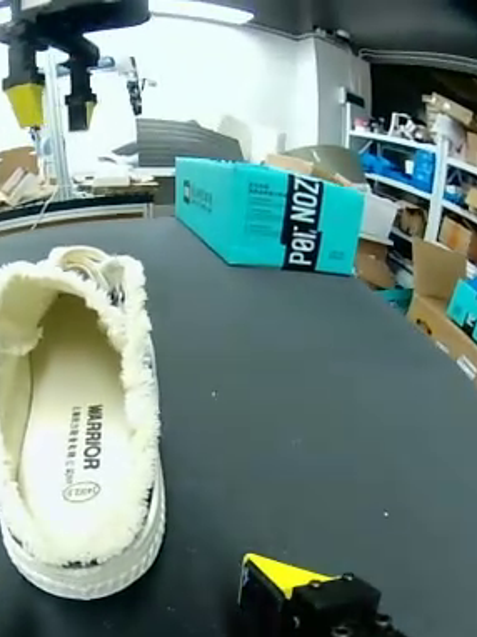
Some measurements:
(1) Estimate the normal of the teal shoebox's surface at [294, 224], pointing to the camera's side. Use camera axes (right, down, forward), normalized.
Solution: [0.34, 0.48, -0.81]
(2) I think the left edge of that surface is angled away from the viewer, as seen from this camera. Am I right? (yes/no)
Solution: no
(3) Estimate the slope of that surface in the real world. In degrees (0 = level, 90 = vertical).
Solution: 89 deg
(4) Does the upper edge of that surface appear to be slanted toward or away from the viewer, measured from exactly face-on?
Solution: toward
